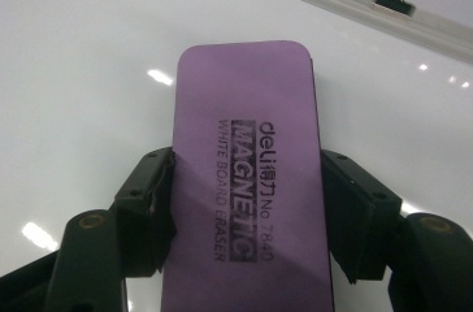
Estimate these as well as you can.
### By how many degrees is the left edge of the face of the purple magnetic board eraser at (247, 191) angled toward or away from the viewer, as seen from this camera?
1 degree away from the viewer

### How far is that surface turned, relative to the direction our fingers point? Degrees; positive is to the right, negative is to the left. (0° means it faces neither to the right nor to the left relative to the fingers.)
-9

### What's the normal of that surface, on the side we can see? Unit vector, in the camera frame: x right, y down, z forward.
[-0.05, -0.26, -0.96]

